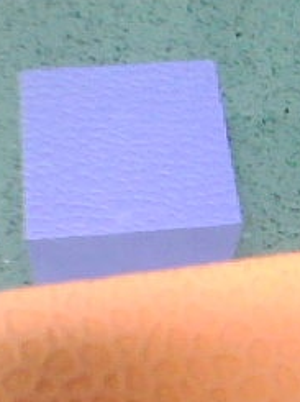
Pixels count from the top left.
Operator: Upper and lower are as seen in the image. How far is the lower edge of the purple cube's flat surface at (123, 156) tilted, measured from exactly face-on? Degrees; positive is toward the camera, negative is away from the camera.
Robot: 38
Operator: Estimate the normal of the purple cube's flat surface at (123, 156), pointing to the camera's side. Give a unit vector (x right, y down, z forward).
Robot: (0.01, -0.57, -0.82)
